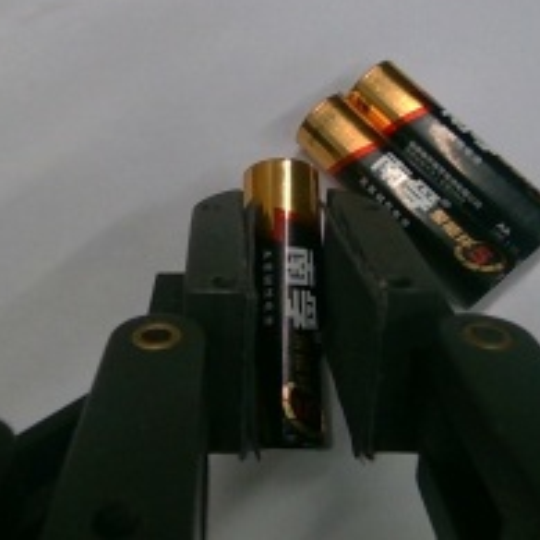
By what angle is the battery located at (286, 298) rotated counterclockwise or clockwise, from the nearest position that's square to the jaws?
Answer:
1 degree counterclockwise
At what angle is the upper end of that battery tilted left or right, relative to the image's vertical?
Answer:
3 degrees left
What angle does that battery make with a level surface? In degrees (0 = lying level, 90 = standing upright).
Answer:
3 degrees
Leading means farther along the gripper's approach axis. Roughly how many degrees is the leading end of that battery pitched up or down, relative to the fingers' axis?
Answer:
49 degrees up
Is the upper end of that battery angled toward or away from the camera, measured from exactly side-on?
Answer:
Away
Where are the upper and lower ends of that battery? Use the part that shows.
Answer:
(280, 158) and (293, 447)
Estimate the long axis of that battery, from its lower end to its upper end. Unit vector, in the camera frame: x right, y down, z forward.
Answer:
[-0.03, -0.96, 0.28]
